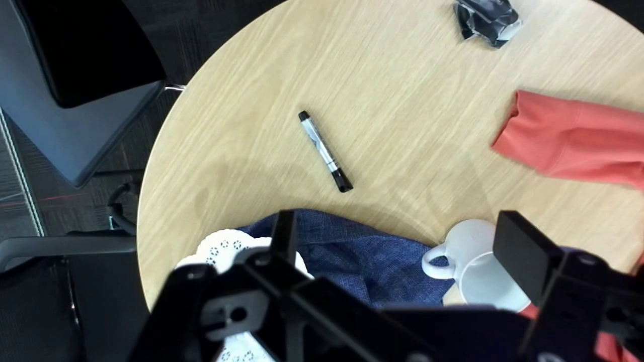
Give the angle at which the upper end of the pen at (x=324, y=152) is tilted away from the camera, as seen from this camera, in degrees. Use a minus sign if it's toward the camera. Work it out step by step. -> Ends: upper (x=300, y=112); lower (x=348, y=191)
Axis, lower to upper (right, down, forward): x=-0.52, y=-0.84, z=-0.15
Result: -5
